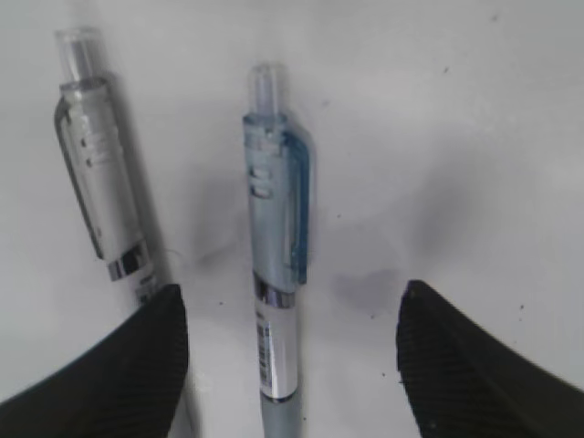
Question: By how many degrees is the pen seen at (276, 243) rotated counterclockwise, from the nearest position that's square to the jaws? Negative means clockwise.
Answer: 1

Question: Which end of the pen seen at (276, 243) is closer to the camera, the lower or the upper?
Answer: upper

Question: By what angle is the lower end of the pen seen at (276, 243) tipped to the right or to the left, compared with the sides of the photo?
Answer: 2° right

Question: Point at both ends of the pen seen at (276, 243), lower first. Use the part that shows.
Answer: (282, 437) and (271, 64)

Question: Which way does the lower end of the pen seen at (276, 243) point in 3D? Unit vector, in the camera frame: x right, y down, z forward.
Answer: (0.01, 0.92, 0.39)

